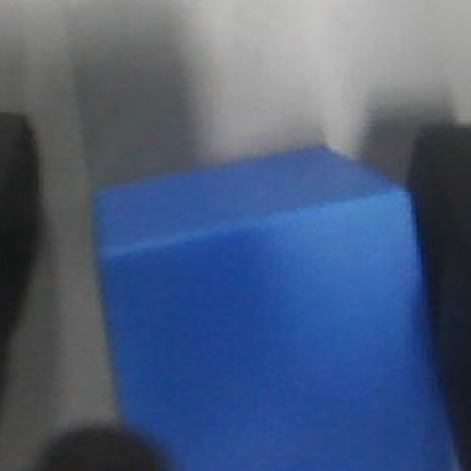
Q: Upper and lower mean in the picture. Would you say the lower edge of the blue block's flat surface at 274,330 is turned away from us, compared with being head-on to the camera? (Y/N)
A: Y
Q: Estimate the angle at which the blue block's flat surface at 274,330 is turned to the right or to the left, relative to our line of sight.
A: Right by 12°.
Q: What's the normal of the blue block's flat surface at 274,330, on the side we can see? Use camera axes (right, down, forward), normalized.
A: x=0.16, y=0.21, z=-0.96
